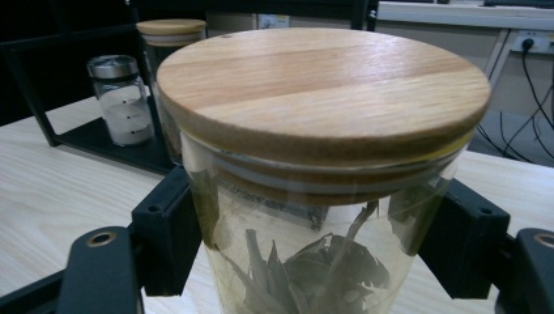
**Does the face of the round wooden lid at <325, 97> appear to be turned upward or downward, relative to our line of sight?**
upward

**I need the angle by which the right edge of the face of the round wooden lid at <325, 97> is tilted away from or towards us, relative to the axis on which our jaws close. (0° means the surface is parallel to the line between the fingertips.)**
0 deg

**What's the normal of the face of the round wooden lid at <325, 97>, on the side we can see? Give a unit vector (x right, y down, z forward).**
(0.00, -0.80, -0.59)

